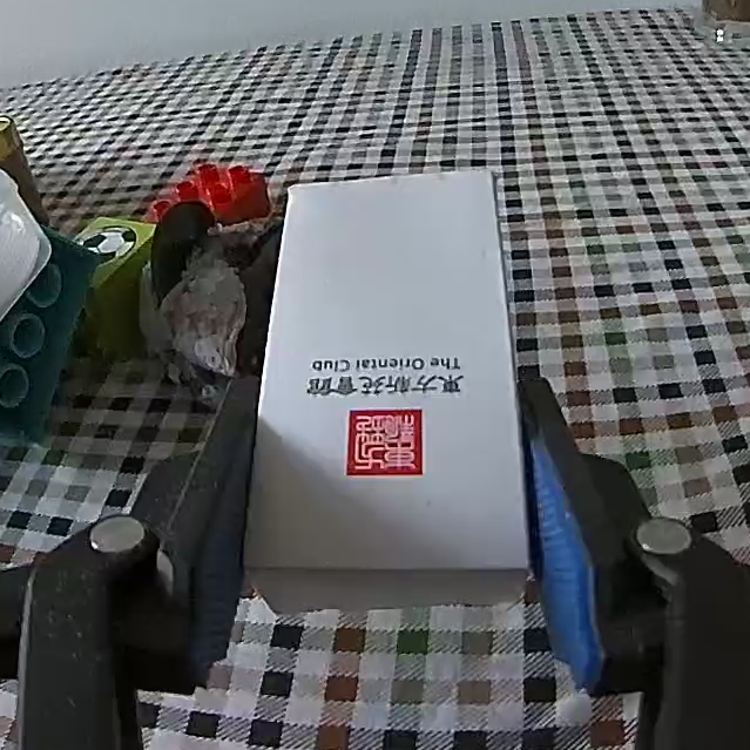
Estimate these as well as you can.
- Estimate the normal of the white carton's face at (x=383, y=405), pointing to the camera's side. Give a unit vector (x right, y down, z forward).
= x=-0.13, y=-0.49, z=-0.86
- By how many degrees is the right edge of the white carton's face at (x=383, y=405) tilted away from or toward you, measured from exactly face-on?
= 8° toward me.
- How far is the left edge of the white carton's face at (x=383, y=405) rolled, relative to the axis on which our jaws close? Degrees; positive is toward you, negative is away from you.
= -7
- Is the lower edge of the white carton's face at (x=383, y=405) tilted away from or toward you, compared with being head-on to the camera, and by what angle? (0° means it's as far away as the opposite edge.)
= 27° toward me.
